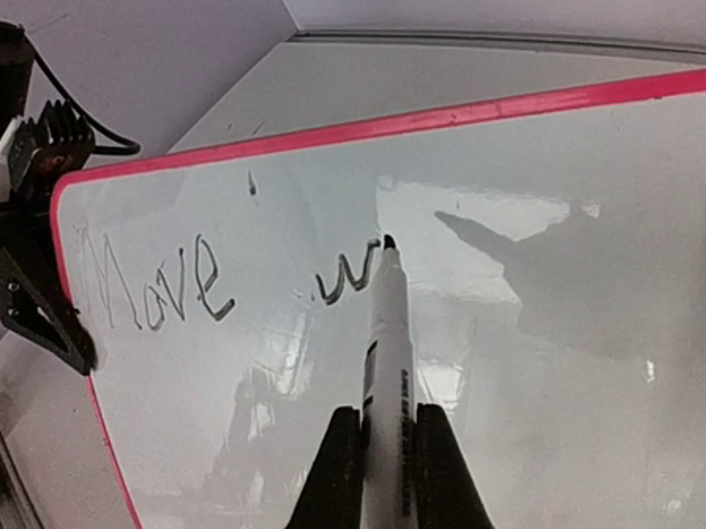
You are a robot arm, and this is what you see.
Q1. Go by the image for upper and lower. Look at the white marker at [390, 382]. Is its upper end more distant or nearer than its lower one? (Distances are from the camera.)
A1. more distant

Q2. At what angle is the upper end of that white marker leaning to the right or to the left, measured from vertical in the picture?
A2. right by 1 degree

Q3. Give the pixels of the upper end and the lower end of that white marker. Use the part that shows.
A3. [392, 236] and [388, 528]

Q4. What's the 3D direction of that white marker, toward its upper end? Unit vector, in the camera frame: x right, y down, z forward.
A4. (0.07, -0.55, 0.83)

